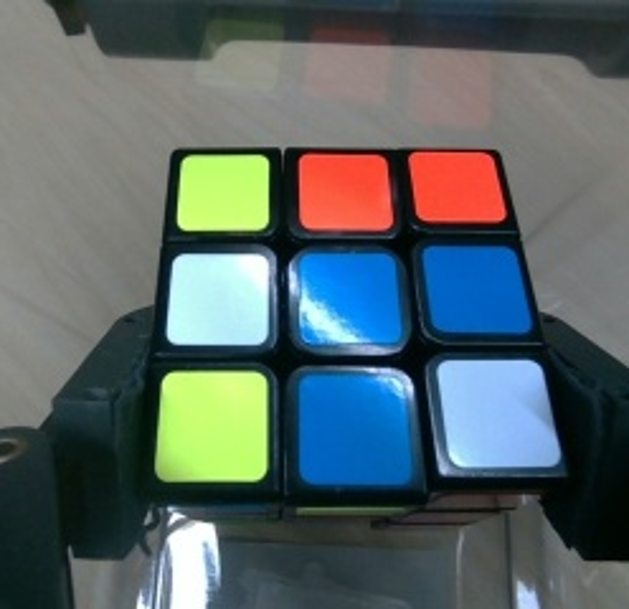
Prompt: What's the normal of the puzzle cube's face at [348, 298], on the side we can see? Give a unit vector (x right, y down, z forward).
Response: [0.05, -0.41, -0.91]

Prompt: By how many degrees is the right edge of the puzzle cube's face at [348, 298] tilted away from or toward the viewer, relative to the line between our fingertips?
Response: 0°

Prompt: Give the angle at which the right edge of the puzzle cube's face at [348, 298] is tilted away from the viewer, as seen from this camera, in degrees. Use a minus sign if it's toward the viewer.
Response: 7

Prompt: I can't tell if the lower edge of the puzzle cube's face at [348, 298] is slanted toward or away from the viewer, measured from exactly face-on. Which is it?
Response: toward

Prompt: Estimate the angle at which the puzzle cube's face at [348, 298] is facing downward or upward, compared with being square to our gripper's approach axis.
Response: 42° up

